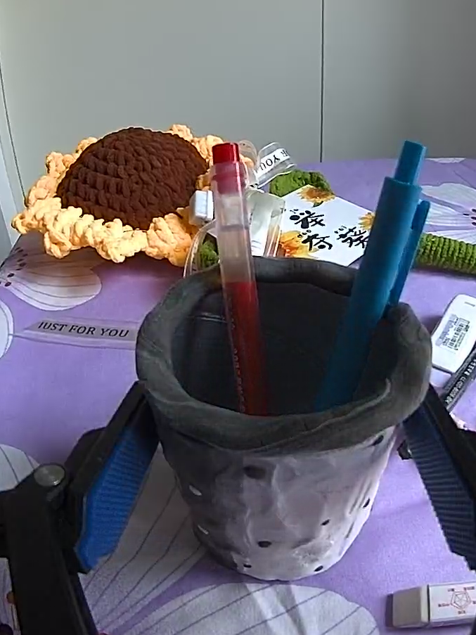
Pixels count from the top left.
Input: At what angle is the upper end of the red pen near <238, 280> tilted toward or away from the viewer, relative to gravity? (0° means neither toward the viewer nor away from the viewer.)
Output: 29 deg away
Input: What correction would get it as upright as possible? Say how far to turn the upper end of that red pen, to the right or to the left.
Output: Turn it 2 deg right
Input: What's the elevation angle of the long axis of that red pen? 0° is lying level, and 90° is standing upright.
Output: 61 deg
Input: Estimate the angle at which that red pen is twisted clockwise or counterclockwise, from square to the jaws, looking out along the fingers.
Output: 6 deg CCW
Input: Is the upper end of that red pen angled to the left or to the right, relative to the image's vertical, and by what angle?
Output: 6 deg left
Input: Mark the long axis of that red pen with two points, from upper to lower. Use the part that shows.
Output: <226, 144> and <254, 415>
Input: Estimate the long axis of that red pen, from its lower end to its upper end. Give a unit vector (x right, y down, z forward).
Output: x=-0.11, y=-0.98, z=-0.16
